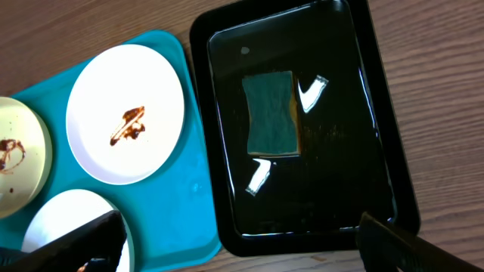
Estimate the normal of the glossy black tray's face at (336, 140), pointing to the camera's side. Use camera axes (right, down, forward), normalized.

[-0.26, -0.06, -0.96]

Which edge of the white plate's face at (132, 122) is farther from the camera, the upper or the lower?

Upper

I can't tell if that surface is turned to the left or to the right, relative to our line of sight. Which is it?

Left

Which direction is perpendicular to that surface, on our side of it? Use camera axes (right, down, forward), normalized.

[-0.26, -0.08, -0.96]

